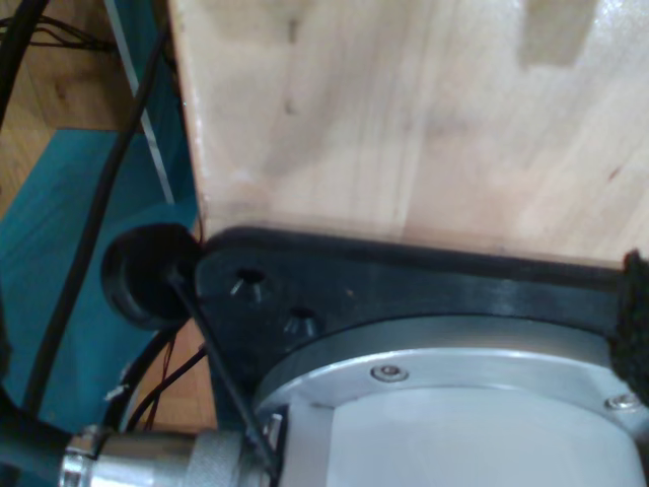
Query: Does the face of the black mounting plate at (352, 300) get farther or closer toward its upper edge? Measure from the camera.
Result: closer
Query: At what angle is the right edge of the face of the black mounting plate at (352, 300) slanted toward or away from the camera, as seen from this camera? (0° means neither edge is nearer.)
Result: toward the camera by 8°
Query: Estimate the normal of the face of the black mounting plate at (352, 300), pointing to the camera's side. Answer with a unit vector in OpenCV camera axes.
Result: [-0.11, 0.73, -0.68]
